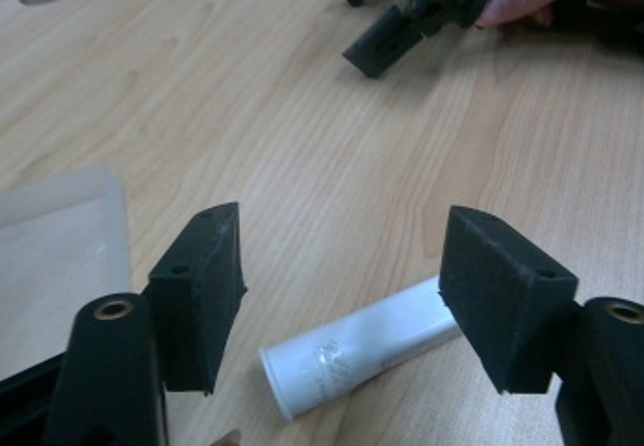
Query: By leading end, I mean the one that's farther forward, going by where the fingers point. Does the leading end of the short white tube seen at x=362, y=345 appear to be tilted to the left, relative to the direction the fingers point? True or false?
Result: false
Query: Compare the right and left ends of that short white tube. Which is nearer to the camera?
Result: left
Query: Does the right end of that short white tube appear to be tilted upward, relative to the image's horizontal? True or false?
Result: true
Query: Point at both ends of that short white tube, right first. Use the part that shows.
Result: x=451, y=301 and x=272, y=390
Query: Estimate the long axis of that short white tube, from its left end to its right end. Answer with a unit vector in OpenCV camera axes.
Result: (0.89, -0.35, 0.30)
